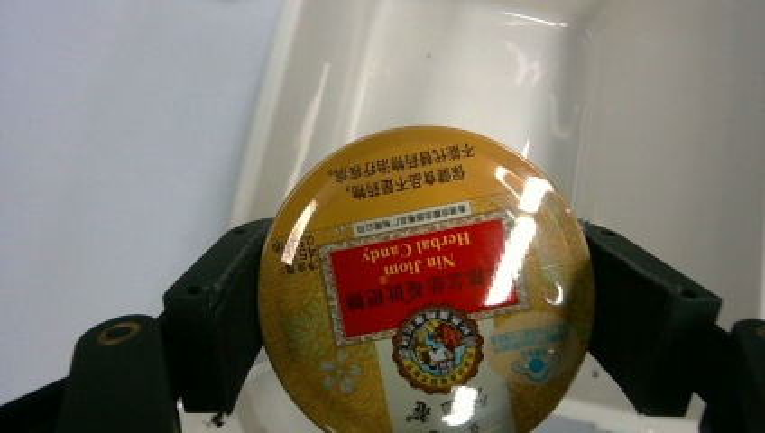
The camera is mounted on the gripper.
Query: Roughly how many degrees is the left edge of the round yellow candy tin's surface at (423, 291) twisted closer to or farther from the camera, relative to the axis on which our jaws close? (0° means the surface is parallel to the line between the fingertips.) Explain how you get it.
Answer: Normal (right, down, forward): x=0.00, y=-0.01, z=-1.00
Line between the fingertips: x=1.00, y=0.00, z=0.00
Result: 0°
